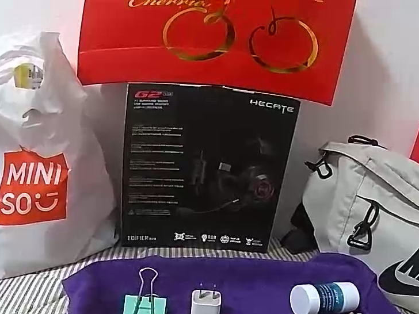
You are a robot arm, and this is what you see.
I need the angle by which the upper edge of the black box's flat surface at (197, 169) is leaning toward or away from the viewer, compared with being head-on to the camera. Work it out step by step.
Normal (right, down, forward): (0.09, 0.18, -0.98)
Result: Toward the viewer by 13°.
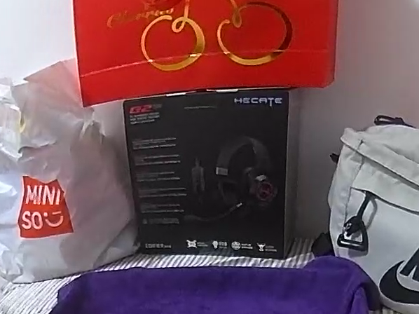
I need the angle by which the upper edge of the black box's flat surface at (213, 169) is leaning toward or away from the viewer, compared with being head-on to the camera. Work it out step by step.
Normal (right, down, forward): (-0.30, 0.23, -0.92)
Result: Toward the viewer by 16°.
